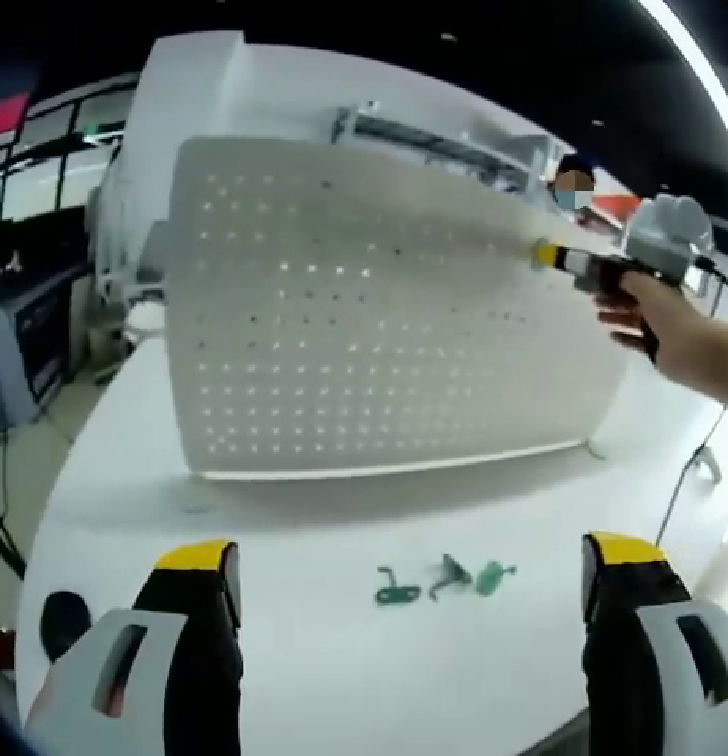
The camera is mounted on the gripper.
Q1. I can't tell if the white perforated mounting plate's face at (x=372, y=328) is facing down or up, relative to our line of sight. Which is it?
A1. Down.

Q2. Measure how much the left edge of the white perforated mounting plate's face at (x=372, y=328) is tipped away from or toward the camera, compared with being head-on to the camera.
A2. Toward by 16°.

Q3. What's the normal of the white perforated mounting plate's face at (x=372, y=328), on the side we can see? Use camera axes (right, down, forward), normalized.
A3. x=0.24, y=0.47, z=-0.85

